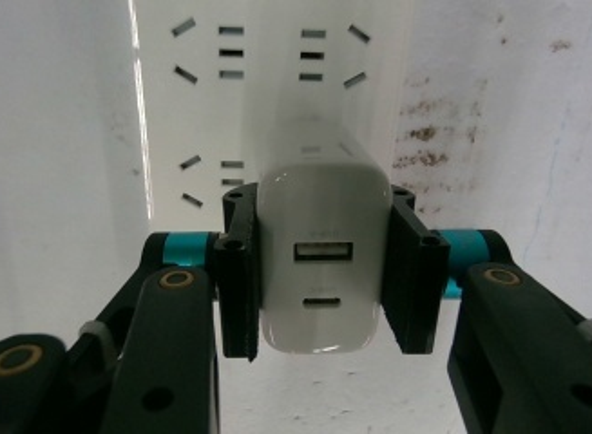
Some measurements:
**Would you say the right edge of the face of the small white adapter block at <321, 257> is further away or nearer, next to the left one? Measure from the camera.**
Further away

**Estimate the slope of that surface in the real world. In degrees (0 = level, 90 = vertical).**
4 degrees

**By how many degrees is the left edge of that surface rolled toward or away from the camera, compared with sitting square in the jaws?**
1 degree toward

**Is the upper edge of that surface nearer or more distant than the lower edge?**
Nearer

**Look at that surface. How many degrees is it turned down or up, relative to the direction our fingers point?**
1 degree down

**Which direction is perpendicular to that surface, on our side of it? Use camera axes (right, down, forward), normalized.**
x=0.07, y=0.32, z=-0.95

